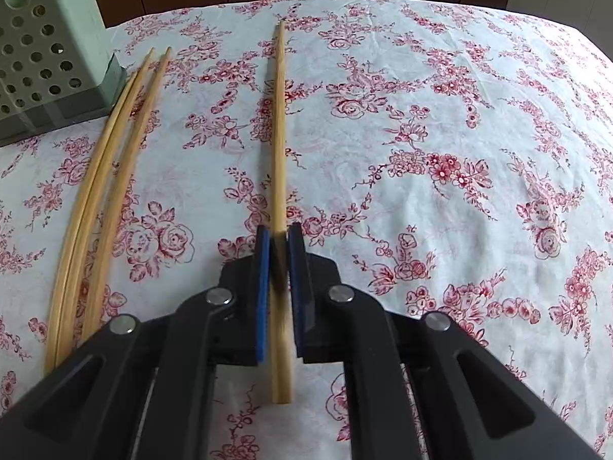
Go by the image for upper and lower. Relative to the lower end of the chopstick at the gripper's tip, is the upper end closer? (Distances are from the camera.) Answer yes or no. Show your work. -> Ends: upper (279, 21); lower (280, 403)
Axis, lower to upper (right, down, forward): (-0.05, -0.89, 0.45)
Result: no
